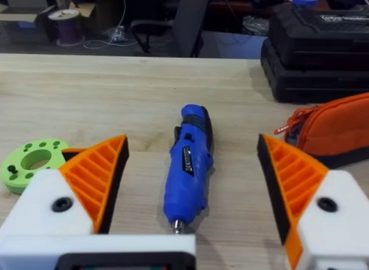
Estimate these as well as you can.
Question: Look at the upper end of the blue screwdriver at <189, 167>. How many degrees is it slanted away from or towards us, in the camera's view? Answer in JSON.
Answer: {"direction": "away", "degrees": 45}

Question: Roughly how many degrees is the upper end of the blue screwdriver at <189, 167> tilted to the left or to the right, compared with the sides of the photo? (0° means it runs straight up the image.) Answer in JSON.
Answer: {"direction": "right", "degrees": 9}

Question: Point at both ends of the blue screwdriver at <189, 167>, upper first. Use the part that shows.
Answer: <199, 105> and <178, 234>

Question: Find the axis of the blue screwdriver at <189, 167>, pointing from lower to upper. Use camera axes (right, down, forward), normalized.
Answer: (0.13, -0.65, 0.75)

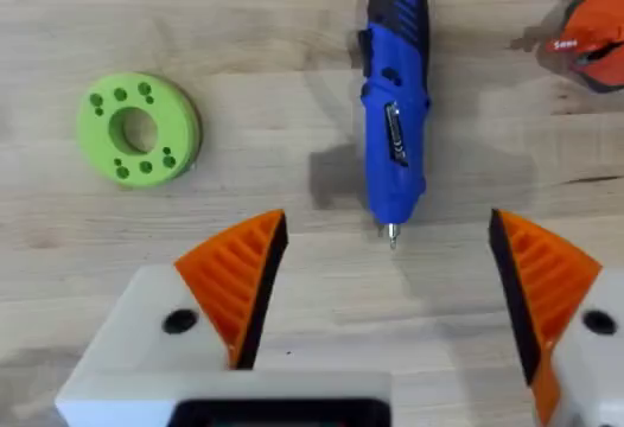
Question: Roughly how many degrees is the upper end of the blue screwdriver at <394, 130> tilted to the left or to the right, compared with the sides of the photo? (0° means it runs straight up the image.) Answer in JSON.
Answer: {"direction": "right", "degrees": 1}

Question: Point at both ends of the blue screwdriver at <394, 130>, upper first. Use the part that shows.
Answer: <395, 0> and <392, 248>

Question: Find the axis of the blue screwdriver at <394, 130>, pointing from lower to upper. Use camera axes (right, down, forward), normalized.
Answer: (-0.02, -0.98, -0.19)

